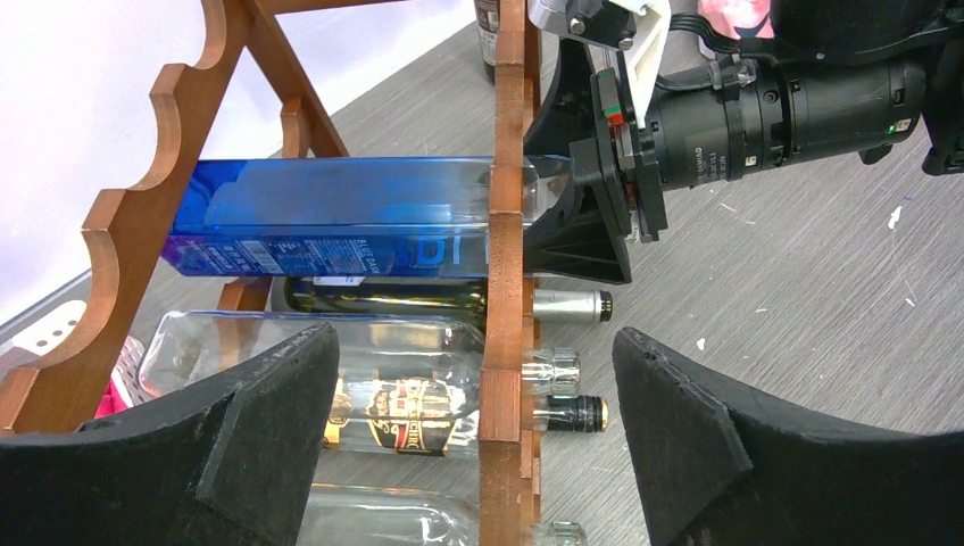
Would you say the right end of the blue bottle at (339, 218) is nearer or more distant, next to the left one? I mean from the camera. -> Nearer.
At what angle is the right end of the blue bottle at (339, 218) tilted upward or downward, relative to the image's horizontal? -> 1 degree up.
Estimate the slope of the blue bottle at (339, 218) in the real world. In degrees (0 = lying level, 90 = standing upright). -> 1 degree.
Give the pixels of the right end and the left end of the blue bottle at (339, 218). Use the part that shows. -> (492, 215) and (159, 222)
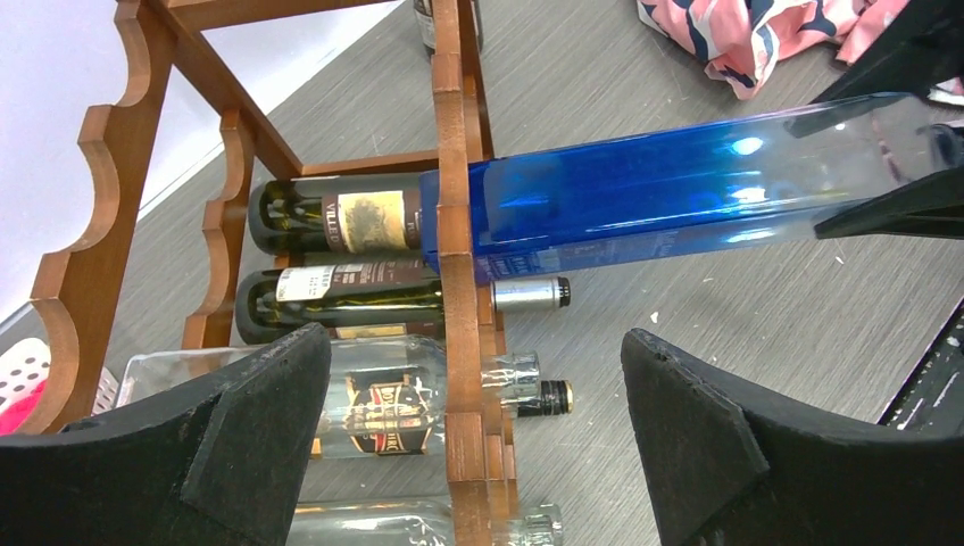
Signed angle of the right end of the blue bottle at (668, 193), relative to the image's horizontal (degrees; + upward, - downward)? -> 9
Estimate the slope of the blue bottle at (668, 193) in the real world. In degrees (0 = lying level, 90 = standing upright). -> 5 degrees.
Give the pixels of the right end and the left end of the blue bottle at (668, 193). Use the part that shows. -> (948, 150) and (466, 224)
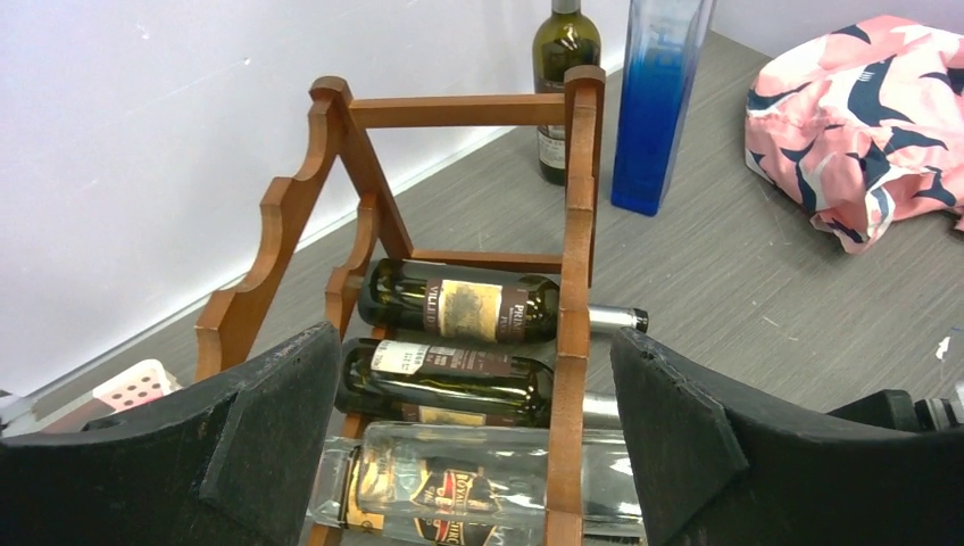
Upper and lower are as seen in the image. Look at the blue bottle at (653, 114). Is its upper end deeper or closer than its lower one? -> Closer.
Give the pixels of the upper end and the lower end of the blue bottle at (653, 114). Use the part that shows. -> (672, 0) and (635, 214)
